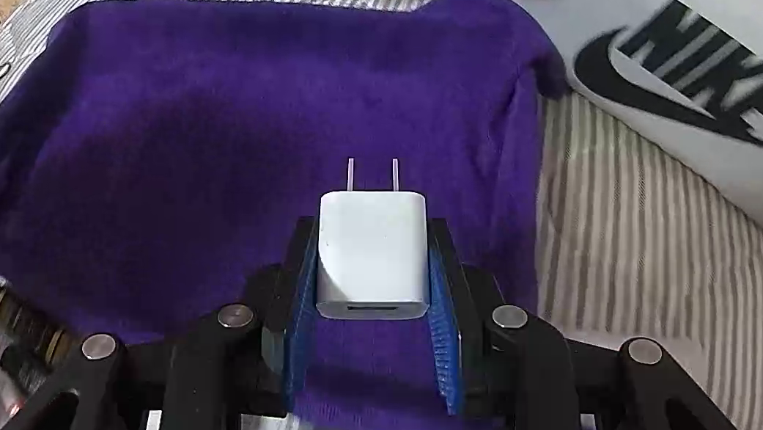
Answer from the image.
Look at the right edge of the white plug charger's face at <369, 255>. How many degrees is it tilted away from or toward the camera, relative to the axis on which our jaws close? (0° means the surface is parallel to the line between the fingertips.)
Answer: 2 degrees toward the camera.
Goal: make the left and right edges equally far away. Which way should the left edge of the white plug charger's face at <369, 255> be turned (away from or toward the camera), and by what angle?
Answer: Turn it 2 degrees toward the camera.
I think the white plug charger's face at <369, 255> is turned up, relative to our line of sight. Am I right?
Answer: Yes.
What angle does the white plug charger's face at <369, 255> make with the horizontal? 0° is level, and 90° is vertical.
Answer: 9 degrees.
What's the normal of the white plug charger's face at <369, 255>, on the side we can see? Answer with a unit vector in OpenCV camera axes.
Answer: [-0.01, -0.28, -0.96]
